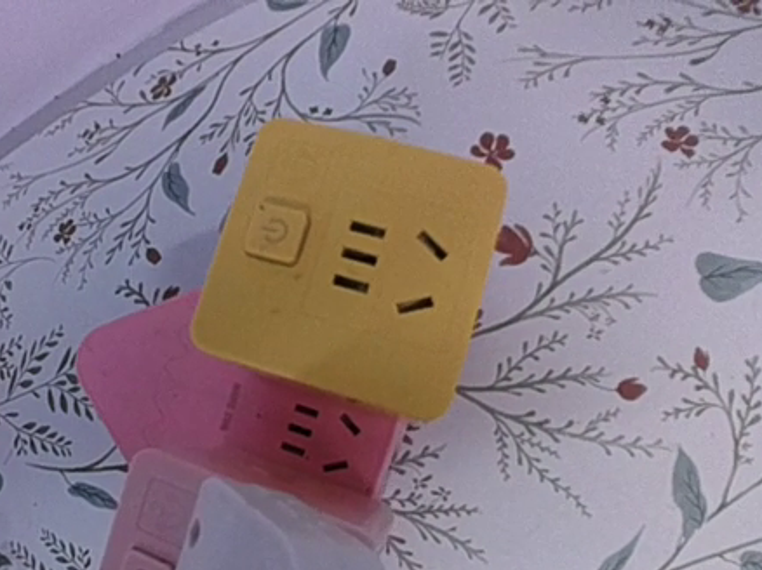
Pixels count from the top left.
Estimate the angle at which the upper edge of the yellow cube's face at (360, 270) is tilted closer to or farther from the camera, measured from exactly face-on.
Farther by 14 degrees
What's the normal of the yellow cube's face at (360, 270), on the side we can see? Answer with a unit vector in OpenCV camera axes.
(-0.03, -0.22, -0.98)
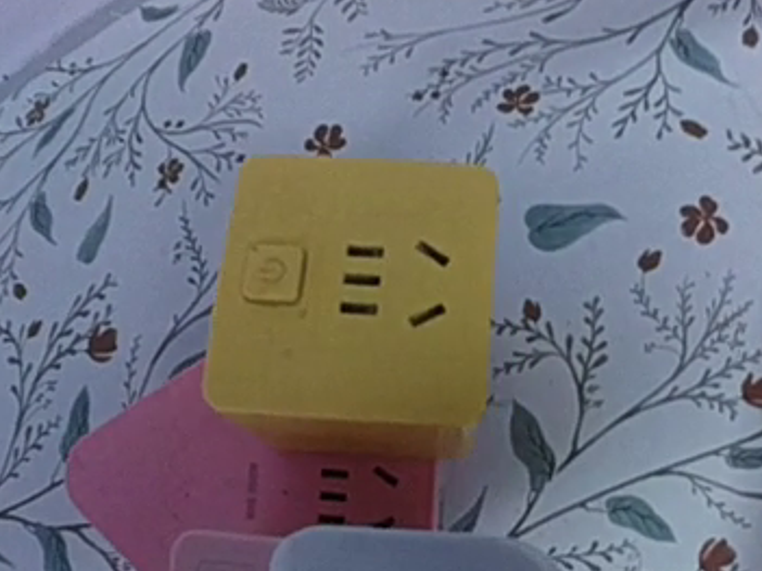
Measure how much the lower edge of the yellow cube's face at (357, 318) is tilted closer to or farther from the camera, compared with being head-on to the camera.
Closer by 18 degrees
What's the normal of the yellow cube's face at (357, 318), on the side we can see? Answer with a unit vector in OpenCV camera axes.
(-0.07, -0.34, -0.94)
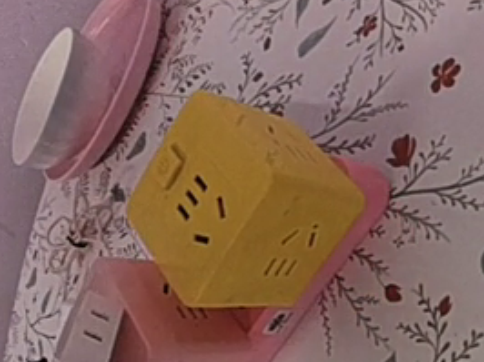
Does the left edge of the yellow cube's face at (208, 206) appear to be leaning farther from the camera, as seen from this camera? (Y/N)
Y
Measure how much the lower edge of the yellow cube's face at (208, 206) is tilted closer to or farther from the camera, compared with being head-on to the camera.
Closer by 6 degrees
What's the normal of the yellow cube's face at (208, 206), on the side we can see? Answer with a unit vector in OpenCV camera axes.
(-0.67, -0.12, -0.74)
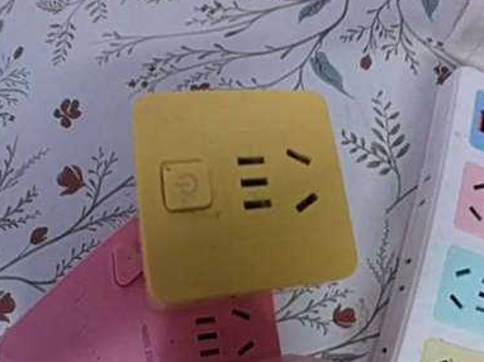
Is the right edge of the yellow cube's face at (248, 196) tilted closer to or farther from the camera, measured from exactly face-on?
Farther
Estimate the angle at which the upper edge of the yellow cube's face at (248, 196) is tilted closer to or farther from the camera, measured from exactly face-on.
Farther by 17 degrees
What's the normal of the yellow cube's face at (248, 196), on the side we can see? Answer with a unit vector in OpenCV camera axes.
(0.22, -0.32, -0.92)
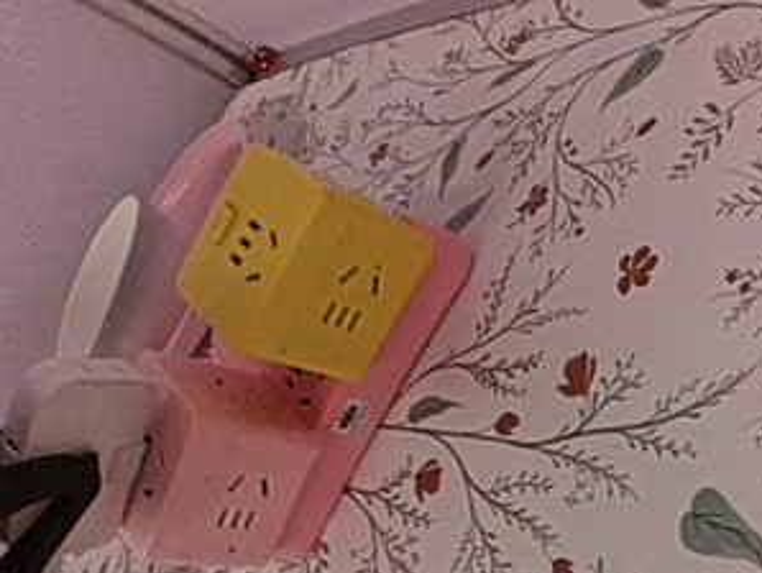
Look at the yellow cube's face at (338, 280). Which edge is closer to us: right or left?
Left
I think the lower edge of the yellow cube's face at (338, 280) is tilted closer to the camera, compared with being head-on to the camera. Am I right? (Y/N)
N
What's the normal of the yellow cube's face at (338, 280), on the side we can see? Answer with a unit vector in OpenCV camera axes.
(0.52, 0.42, -0.75)
